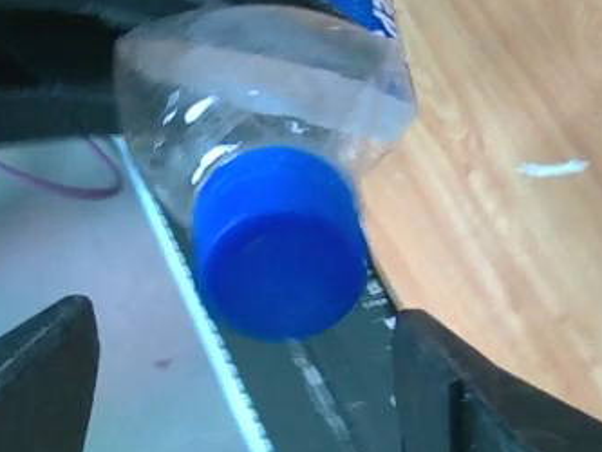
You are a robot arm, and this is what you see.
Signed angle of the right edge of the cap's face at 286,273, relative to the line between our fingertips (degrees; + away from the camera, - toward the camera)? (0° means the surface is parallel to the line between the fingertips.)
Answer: 4
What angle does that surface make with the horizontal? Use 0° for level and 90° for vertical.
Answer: 54 deg
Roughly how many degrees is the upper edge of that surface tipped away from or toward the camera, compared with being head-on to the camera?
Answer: 36 deg toward the camera
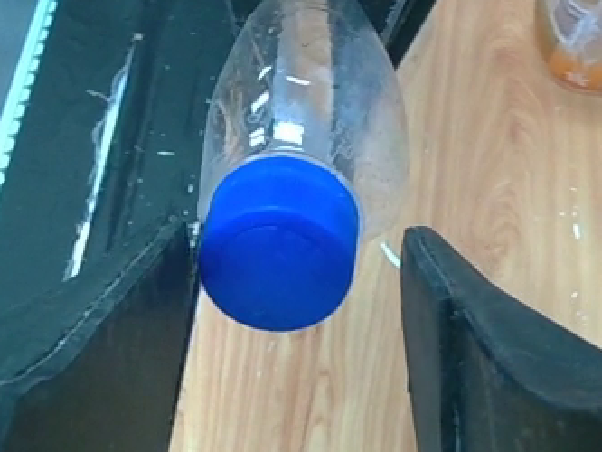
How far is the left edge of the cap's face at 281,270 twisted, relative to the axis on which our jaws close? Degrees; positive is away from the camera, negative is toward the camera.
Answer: 4
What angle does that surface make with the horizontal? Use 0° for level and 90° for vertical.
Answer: 49 deg
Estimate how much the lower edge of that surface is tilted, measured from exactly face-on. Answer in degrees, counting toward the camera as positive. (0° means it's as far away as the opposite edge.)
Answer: -34
